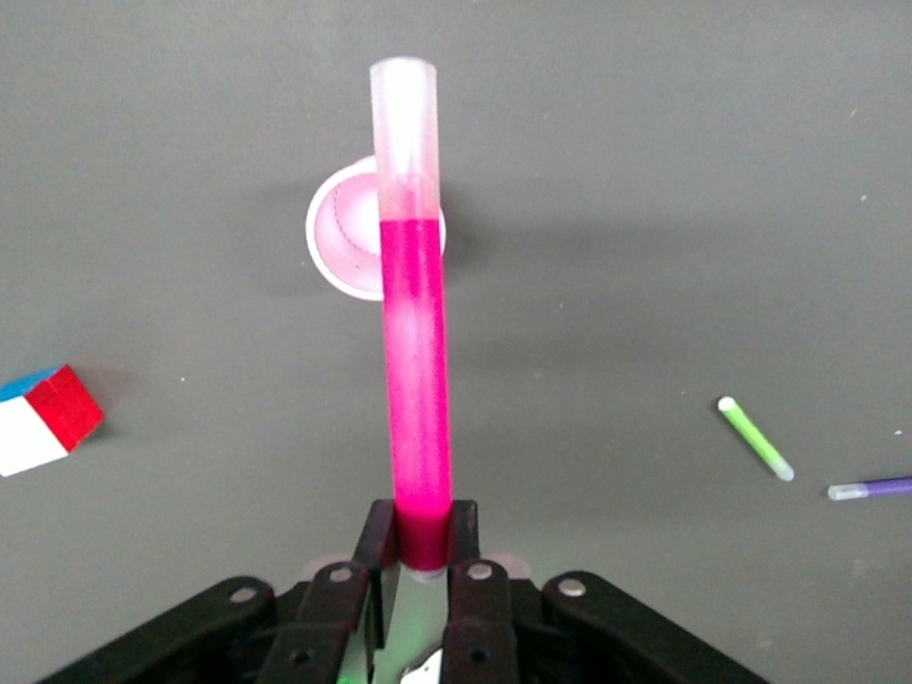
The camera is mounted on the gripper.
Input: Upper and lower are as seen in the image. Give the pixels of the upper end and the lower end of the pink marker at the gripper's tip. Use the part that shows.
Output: 400,57 and 430,572
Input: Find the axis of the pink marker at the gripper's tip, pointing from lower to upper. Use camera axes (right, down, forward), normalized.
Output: [-0.05, -0.99, -0.15]
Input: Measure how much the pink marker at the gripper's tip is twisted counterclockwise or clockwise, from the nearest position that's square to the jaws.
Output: Counterclockwise by 1 degree
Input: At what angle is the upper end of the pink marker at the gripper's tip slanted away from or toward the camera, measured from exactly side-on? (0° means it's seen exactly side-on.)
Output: Toward by 8 degrees
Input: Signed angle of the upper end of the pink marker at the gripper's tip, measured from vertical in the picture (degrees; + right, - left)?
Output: -3
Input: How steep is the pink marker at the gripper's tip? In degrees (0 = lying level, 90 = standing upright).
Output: 15 degrees
